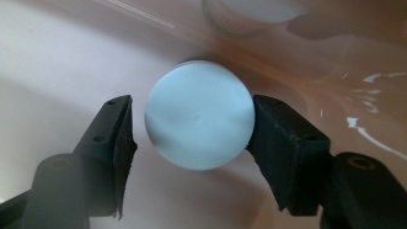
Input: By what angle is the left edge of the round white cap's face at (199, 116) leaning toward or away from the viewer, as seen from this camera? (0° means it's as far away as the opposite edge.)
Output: toward the viewer by 6°
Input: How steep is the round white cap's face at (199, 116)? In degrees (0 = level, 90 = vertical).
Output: 6°
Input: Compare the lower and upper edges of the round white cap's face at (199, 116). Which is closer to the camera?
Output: the upper edge
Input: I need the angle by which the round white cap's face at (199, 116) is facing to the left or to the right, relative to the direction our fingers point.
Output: to the left by 1°
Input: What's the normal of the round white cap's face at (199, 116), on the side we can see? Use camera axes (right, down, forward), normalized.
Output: [0.12, 0.16, -0.98]
